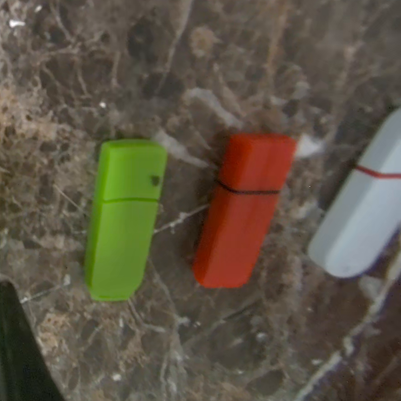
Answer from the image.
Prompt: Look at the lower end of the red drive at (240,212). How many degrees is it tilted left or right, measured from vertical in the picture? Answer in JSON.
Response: {"direction": "left", "degrees": 17}

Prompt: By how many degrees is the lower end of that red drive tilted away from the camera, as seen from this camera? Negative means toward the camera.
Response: 26

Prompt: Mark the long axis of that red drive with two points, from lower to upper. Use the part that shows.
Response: (215,292) and (265,131)

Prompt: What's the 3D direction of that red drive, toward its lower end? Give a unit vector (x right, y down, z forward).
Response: (-0.25, 0.87, 0.42)

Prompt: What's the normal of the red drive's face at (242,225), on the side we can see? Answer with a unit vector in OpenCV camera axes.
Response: (0.52, 0.49, -0.70)

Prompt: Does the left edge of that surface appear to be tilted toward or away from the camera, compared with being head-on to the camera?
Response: toward

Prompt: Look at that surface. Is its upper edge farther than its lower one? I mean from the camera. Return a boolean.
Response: false

